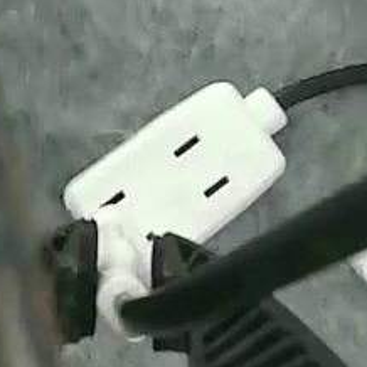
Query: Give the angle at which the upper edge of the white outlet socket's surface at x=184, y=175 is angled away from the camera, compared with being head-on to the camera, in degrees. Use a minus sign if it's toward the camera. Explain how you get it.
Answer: Normal (right, down, forward): x=0.01, y=-0.04, z=-1.00
Result: 3
